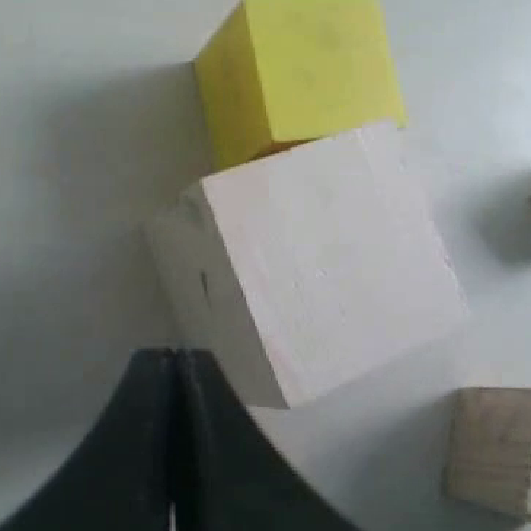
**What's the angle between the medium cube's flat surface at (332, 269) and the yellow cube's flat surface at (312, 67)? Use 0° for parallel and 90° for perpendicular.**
0 degrees

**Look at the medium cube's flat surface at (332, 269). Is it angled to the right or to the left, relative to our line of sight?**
to the right

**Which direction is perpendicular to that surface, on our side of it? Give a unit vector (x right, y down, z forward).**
[0.41, -0.13, -0.90]

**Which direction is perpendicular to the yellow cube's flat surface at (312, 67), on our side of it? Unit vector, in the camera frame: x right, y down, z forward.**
[0.41, -0.13, -0.90]

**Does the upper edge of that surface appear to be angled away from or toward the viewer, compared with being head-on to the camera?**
away from the viewer

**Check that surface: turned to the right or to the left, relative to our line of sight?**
to the right

